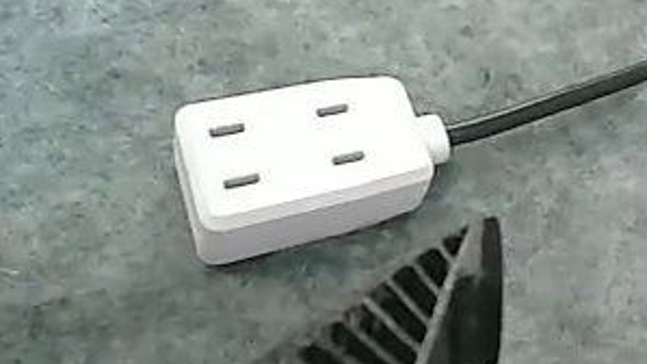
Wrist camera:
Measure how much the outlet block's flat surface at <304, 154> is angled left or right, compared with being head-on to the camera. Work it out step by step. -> Normal (right, down, forward): [0.13, -0.41, -0.90]
Result: Right by 7 degrees
